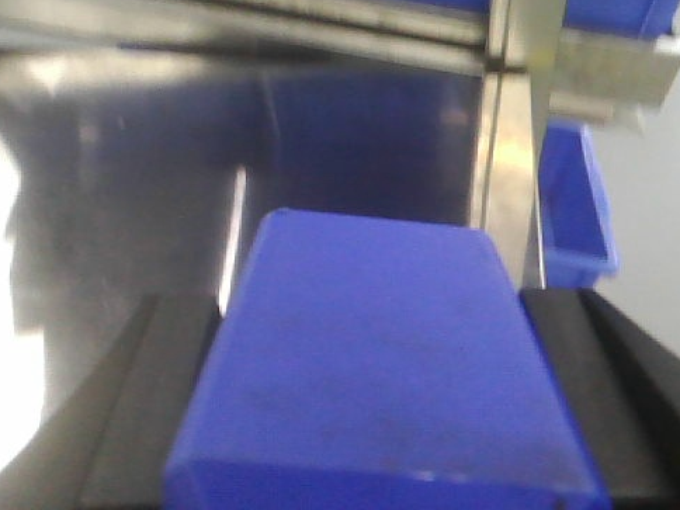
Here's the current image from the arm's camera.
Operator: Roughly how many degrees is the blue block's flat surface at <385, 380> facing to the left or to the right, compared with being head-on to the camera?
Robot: Right by 6°
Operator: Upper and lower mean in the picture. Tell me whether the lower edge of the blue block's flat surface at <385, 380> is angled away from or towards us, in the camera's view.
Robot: Towards
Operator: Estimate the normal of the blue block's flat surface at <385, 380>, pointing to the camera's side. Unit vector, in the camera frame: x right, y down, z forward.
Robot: x=0.03, y=-0.89, z=-0.46
